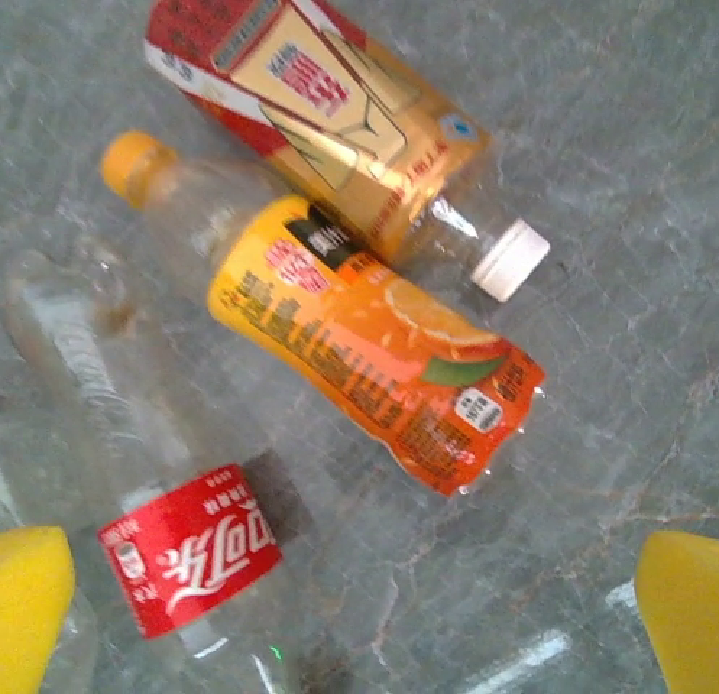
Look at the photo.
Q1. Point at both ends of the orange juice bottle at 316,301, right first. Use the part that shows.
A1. 504,448 and 113,141

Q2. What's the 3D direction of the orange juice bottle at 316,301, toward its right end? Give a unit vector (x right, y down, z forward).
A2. [0.77, 0.61, -0.21]

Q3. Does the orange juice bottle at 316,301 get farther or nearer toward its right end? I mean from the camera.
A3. Nearer

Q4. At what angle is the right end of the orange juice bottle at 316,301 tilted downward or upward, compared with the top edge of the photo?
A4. 38° downward

